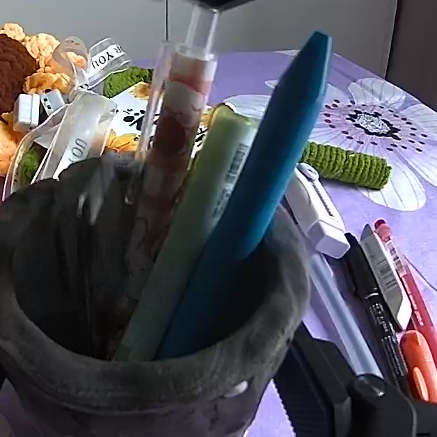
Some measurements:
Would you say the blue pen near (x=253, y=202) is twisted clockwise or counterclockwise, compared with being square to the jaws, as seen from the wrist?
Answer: clockwise
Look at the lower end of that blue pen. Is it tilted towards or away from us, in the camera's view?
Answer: away from us
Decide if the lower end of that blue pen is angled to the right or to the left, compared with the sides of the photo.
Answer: to the left
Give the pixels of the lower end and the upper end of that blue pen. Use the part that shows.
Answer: (x=166, y=363) and (x=327, y=35)
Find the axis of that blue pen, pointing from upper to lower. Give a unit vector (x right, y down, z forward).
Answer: [-0.39, 0.82, 0.43]
